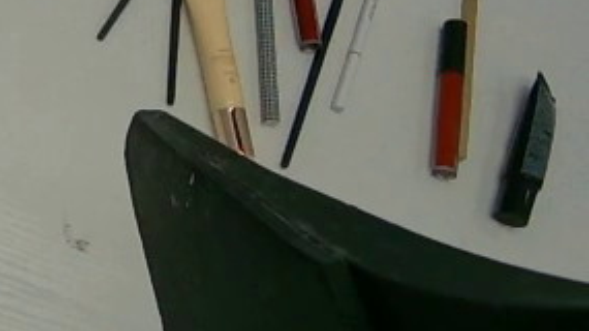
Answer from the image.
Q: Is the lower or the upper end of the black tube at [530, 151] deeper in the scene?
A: Upper
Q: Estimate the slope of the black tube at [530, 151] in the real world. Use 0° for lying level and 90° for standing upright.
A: 1°
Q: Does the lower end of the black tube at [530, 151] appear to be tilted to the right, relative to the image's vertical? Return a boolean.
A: False
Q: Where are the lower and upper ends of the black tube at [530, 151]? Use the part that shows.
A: [510, 226] and [550, 75]
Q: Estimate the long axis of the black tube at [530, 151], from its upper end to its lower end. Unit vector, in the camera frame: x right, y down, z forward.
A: x=-0.33, y=0.84, z=-0.43
